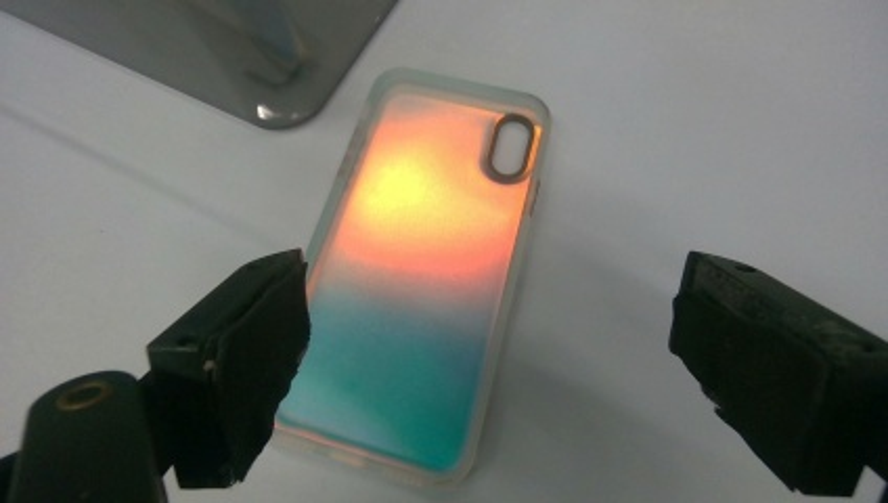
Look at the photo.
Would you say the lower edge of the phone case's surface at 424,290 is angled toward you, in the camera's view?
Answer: Yep
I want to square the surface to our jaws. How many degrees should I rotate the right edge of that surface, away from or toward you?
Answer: 0°
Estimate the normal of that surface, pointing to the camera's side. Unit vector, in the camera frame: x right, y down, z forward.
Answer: x=0.02, y=-0.33, z=-0.94
